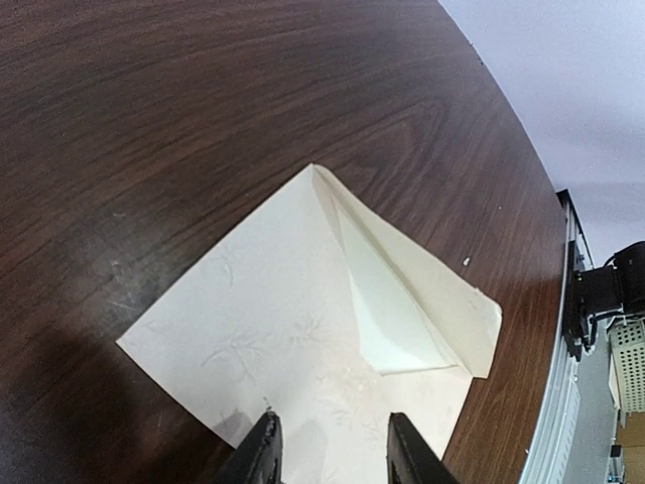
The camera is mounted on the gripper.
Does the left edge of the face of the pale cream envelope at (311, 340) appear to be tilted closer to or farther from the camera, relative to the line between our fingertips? closer
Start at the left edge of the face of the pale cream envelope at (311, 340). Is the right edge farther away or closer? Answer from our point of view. farther away
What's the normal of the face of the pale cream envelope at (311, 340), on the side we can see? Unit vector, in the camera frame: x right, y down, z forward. x=0.57, y=-0.26, z=-0.78
